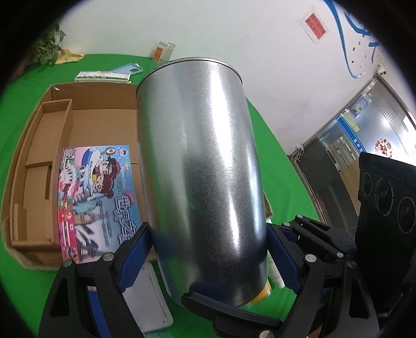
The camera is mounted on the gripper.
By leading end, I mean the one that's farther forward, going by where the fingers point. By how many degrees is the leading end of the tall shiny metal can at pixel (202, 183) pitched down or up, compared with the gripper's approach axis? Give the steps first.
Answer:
Ends: upper (187, 58); lower (221, 308)
Axis, lower to upper (right, down, forward): (-0.13, -0.99, 0.09)
Fingers: (0.00, -0.21, 0.98)
Result: up by 73 deg
